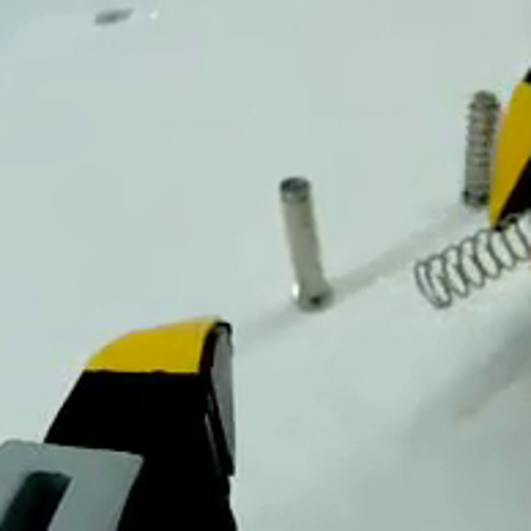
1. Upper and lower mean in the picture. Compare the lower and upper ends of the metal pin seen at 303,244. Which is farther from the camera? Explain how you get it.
Ends: upper 294,178; lower 315,310
Axis, lower to upper (right, down, forward): [-0.15, -0.71, -0.69]
Result: Lower.
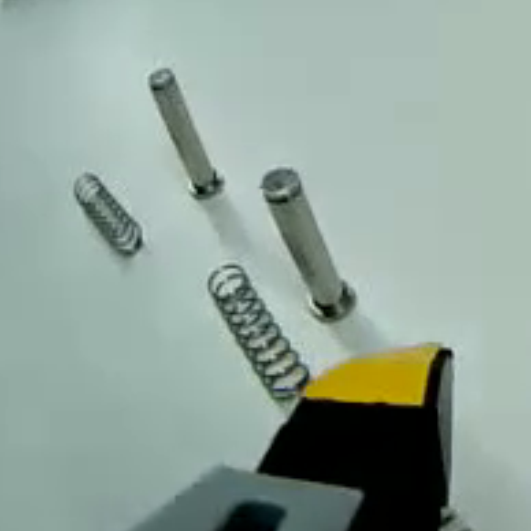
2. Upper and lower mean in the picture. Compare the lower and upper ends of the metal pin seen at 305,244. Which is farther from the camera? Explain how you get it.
Ends: upper 274,169; lower 340,316
Axis, lower to upper (right, down, forward): [-0.33, -0.61, -0.72]
Result: Lower.
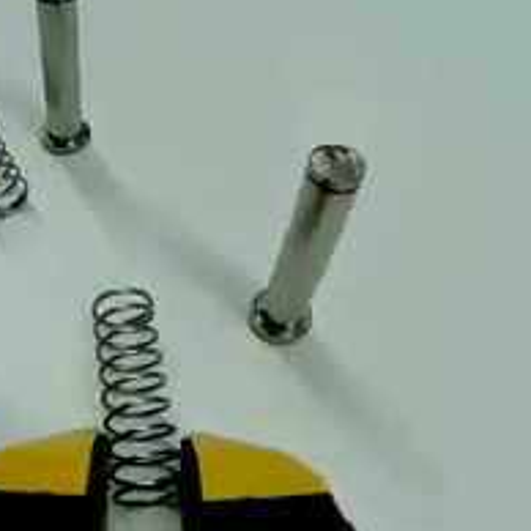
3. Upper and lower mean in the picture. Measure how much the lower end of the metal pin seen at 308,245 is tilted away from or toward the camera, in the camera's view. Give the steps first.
Ends: lower 269,343; upper 342,145
Axis, upper to lower (right, down, forward): [-0.17, 0.57, 0.80]
Result: 52 degrees away.
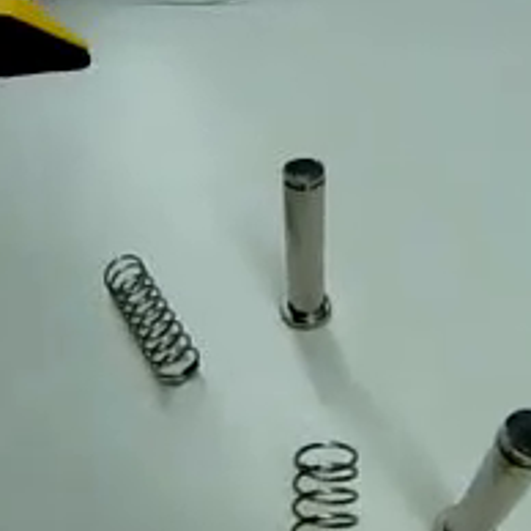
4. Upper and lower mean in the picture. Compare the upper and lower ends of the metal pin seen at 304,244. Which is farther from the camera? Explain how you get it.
Ends: upper 303,159; lower 306,329
Axis, lower to upper (right, down, forward): [-0.07, -0.71, -0.70]
Result: Lower.
